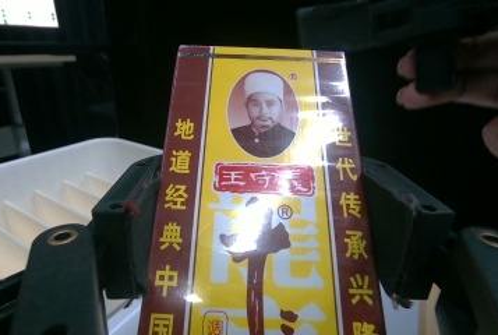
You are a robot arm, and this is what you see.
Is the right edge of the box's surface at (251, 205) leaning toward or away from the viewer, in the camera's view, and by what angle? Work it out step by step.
Normal (right, down, forward): [0.05, -0.44, -0.90]
Result: 4° away
